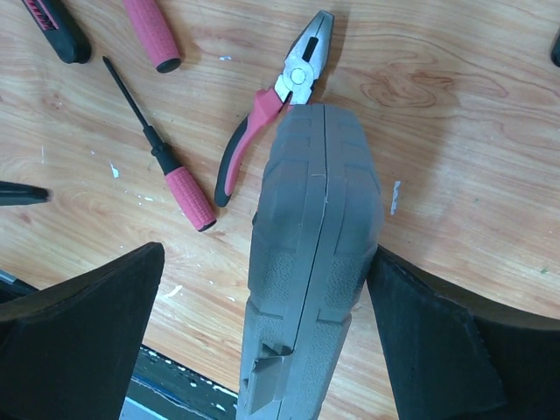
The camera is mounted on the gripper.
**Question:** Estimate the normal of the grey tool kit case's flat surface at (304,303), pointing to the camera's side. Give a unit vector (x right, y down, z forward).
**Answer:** [-0.01, 0.40, -0.92]

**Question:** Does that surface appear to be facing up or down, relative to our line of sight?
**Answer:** down

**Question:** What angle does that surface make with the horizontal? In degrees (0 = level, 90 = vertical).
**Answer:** 19 degrees

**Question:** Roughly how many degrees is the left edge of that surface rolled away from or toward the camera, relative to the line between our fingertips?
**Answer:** 1 degree away

